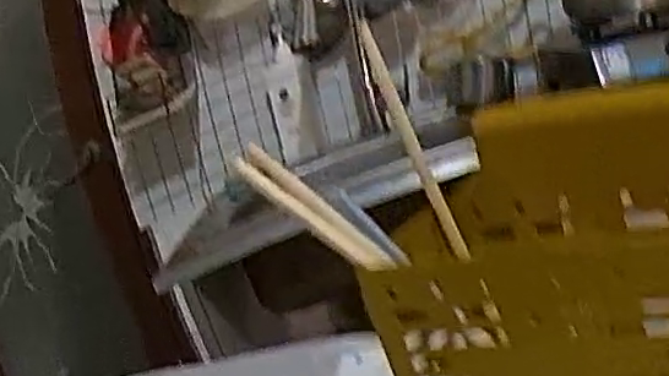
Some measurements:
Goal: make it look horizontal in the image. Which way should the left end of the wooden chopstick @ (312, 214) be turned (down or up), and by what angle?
turn it 38° down
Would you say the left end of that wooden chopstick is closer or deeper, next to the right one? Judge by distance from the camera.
closer
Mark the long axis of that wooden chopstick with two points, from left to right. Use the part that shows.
(240, 157) and (387, 271)
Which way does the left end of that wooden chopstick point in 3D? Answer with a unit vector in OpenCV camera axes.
[-0.78, -0.60, -0.18]
